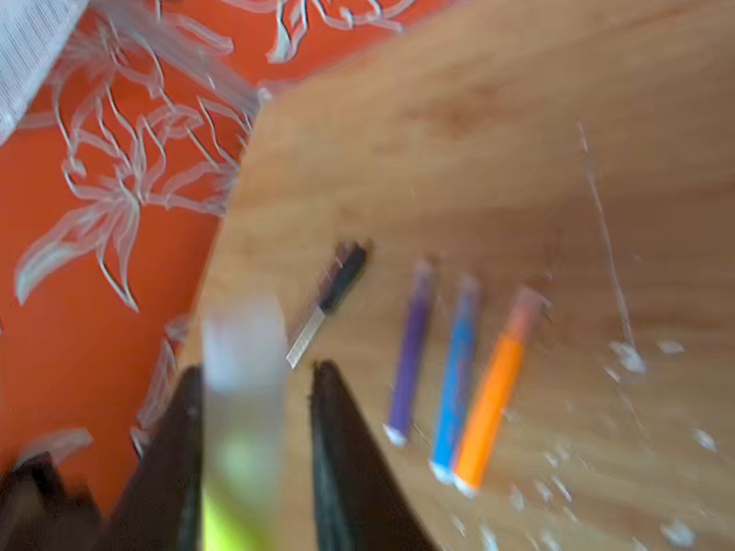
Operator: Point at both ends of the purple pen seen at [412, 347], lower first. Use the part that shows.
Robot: [394, 444] and [428, 260]
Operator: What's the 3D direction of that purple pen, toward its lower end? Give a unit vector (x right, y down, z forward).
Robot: [-0.27, 0.93, -0.25]
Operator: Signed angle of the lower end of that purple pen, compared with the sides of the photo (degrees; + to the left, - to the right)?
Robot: 10
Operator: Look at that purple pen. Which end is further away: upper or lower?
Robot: The upper end
